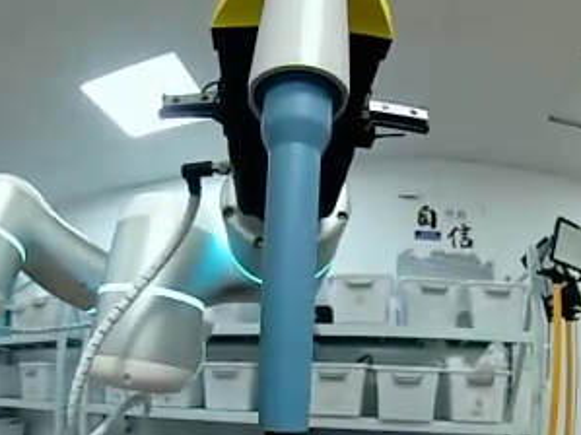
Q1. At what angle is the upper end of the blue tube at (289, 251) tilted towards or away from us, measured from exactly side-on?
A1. Away by 24 deg

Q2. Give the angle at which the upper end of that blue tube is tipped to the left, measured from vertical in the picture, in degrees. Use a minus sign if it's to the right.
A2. -2

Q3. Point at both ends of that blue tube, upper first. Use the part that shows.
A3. (297, 74) and (285, 432)

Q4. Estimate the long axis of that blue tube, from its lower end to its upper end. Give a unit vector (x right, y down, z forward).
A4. [0.03, -0.91, 0.41]

